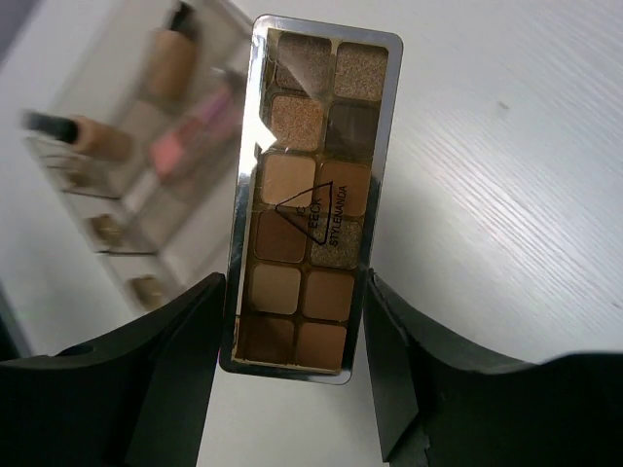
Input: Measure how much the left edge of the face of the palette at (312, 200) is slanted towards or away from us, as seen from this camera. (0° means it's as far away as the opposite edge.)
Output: Away from us by 2 degrees.
